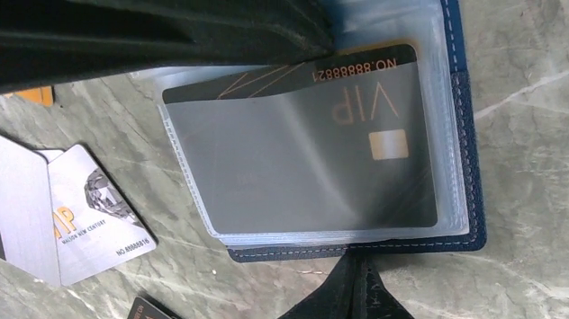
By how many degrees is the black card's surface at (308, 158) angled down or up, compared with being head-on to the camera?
20° down
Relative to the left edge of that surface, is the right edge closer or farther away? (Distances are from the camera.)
closer
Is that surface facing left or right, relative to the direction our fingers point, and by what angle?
13° left
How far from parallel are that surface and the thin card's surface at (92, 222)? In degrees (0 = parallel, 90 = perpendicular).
4°
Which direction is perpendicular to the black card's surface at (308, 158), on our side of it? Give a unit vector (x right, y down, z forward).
[-0.41, 0.32, -0.85]
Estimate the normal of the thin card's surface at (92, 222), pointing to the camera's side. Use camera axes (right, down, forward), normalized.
[-0.46, 0.34, -0.82]
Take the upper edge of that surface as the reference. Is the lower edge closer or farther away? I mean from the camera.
farther away
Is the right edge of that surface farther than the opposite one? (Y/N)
N
